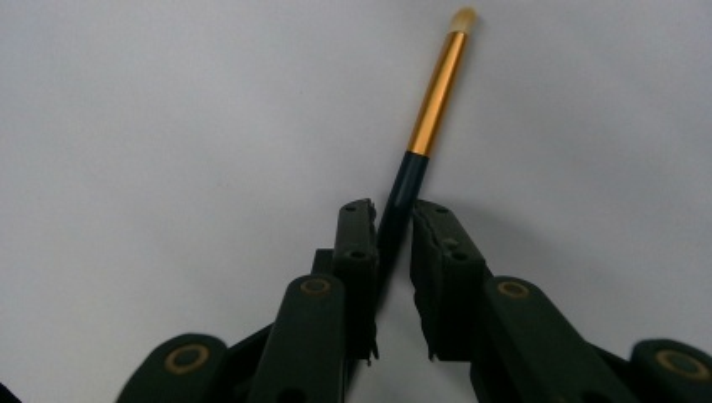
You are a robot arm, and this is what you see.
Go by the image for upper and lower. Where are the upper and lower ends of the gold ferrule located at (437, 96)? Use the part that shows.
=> (459, 31) and (417, 154)
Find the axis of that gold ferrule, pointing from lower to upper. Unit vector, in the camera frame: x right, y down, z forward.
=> x=0.31, y=-0.94, z=-0.11
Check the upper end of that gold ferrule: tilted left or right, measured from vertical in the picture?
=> Right
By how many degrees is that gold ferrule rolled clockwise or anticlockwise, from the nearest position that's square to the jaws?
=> 18 degrees clockwise
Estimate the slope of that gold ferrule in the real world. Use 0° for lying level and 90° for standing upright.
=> 1 degree
